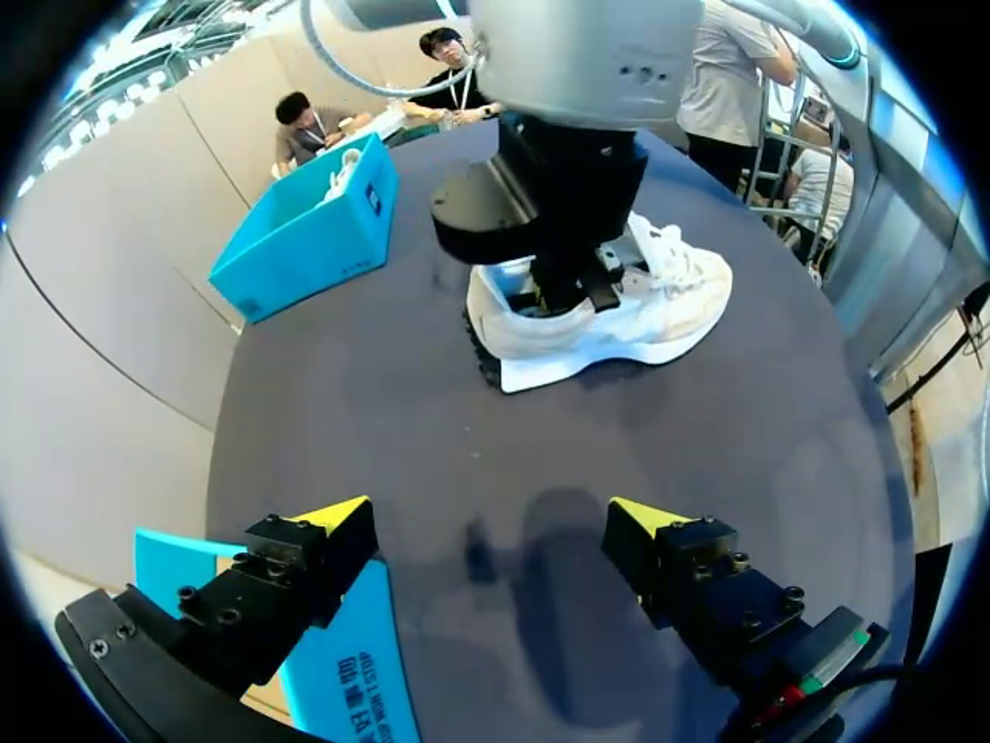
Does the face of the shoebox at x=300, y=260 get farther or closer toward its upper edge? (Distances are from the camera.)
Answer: Closer
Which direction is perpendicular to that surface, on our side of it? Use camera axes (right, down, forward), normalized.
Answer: x=0.19, y=0.84, z=-0.51
